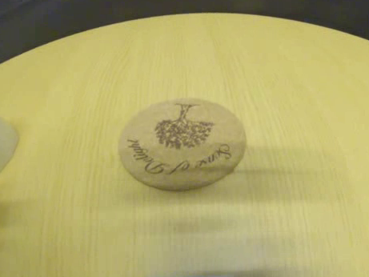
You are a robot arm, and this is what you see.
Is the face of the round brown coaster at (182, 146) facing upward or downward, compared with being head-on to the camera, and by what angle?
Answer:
Upward by 37°
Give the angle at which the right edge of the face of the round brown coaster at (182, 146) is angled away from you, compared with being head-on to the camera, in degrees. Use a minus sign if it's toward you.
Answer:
-6
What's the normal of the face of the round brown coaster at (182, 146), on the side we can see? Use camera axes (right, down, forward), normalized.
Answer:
[-0.08, -0.62, -0.78]
